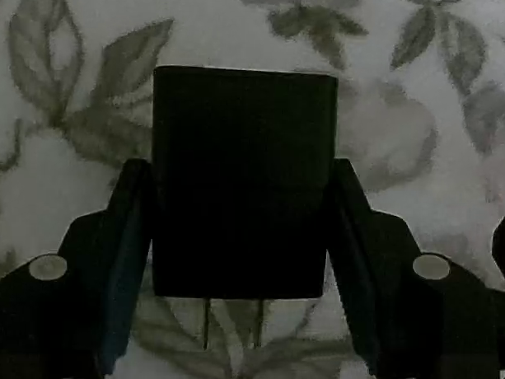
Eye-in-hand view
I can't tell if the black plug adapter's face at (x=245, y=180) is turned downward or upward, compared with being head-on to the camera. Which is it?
Down.

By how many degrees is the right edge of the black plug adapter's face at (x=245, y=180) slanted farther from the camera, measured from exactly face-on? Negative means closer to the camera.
4

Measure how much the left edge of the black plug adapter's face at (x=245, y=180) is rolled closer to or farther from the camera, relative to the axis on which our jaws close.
Closer by 1°.

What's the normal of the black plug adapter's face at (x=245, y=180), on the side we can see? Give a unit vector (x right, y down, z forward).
[0.07, 0.23, -0.97]

